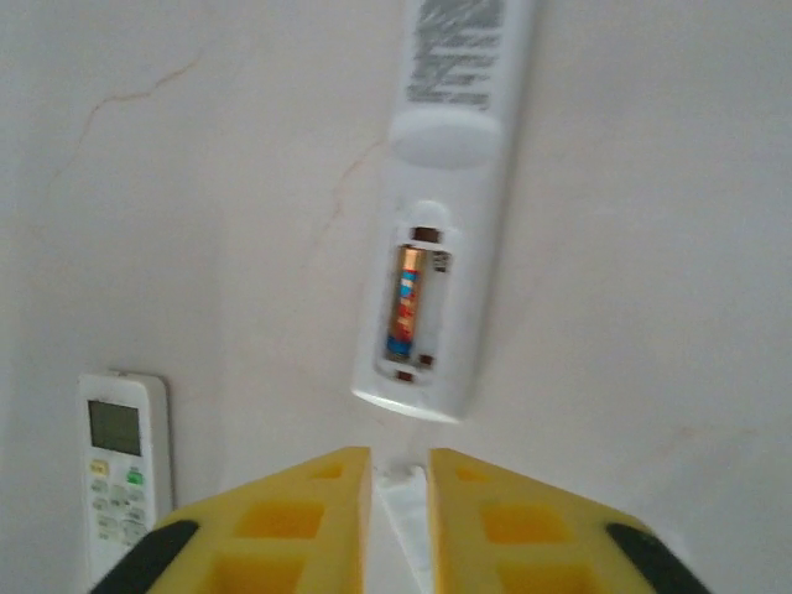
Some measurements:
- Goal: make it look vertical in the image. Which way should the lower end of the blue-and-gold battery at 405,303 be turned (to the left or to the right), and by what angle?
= Turn it 7° to the right
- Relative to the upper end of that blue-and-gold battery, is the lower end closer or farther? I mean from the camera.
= Farther
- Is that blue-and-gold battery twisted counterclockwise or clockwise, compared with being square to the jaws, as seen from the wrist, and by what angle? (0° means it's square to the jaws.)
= 7° clockwise
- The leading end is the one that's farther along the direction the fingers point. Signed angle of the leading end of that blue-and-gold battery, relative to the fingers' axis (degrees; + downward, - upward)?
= -71
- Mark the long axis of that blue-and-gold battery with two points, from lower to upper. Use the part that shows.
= 398,360 and 412,247
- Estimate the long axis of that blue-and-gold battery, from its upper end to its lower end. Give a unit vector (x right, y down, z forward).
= [-0.12, 0.98, 0.13]
